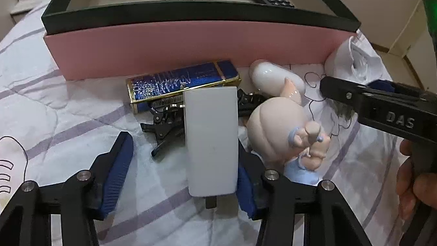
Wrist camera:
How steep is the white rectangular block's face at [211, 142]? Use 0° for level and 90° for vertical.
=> 31°
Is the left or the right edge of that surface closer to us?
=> Left
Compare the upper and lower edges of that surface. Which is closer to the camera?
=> Upper
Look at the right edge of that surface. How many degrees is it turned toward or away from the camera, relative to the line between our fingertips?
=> Toward by 3°
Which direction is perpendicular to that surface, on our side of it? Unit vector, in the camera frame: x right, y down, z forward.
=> x=0.17, y=0.11, z=-0.98
